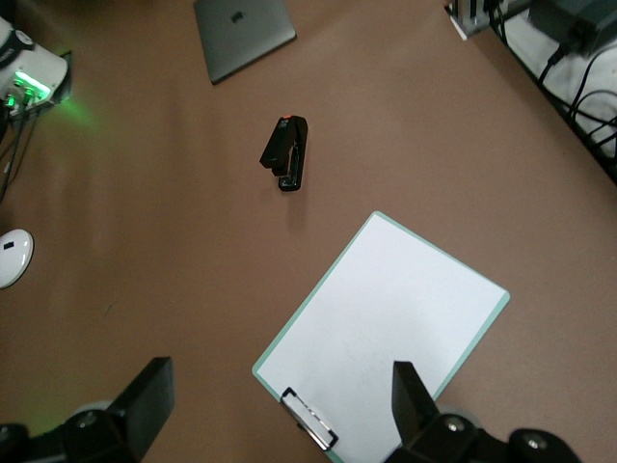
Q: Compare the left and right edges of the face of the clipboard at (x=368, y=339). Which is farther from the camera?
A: Left.
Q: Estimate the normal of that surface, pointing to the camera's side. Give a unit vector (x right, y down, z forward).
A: [-0.35, -0.36, -0.86]
